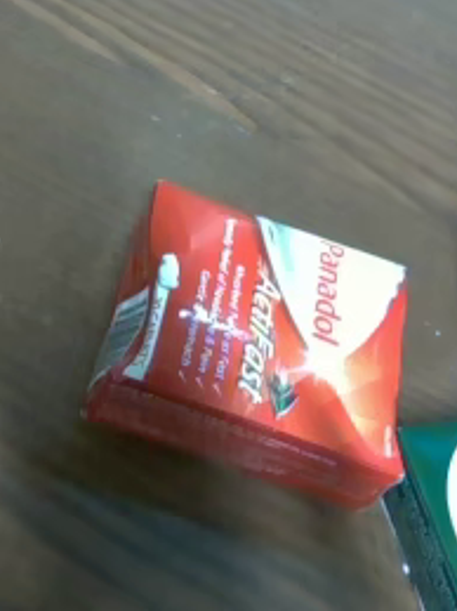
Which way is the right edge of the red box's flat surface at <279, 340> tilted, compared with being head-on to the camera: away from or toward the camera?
away
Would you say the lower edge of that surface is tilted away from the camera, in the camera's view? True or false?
false
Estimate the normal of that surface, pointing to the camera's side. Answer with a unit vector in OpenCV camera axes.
x=0.40, y=-0.43, z=-0.81
